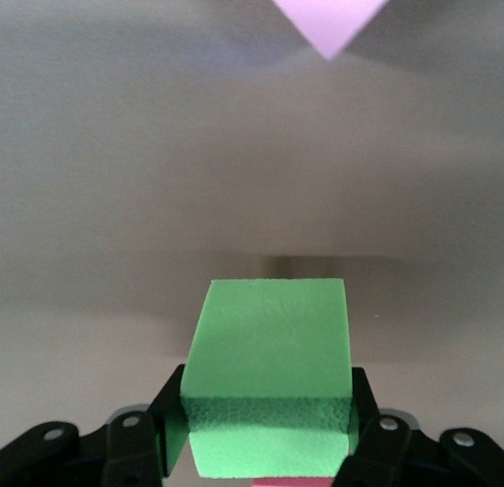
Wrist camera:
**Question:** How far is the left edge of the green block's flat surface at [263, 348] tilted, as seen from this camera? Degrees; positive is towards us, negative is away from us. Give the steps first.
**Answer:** Normal (right, down, forward): x=-0.09, y=-0.79, z=-0.60
Result: -5

